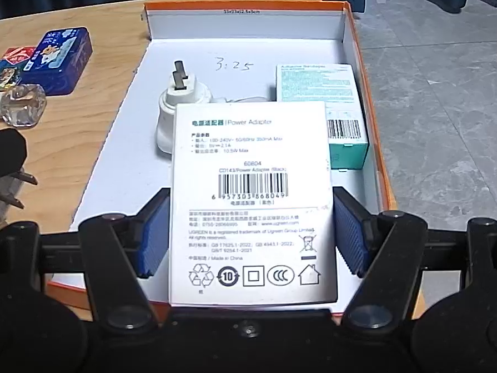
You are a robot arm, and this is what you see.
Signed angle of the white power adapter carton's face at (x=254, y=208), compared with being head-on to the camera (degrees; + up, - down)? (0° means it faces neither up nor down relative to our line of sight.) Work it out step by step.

Normal (right, down, forward): (-0.02, -0.24, -0.97)
Result: 11

